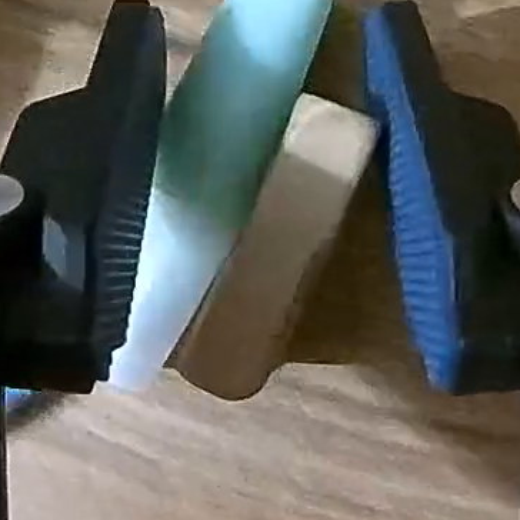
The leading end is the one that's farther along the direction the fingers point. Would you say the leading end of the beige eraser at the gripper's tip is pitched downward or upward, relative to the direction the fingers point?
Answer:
up
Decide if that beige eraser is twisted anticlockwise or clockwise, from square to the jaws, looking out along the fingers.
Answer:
clockwise
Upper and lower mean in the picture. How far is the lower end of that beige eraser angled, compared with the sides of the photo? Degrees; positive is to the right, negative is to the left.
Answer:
-25
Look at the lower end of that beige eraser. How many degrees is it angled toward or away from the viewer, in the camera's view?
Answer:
away by 11°
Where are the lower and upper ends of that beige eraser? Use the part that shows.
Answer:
<207, 391> and <342, 105>
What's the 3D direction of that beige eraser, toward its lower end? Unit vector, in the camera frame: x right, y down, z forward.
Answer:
x=-0.40, y=0.89, z=0.20
